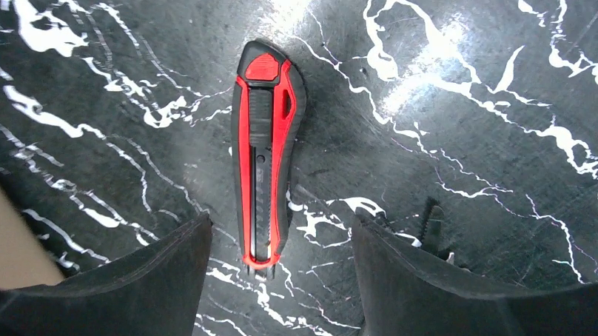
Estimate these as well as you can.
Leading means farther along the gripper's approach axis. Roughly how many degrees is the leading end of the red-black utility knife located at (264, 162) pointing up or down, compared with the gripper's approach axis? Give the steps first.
Ends: upper (269, 41); lower (259, 278)
Axis, lower to upper (right, down, forward): [0.09, -0.89, -0.44]
Fingers: [-0.04, -0.74, 0.67]
Result: up by 69°
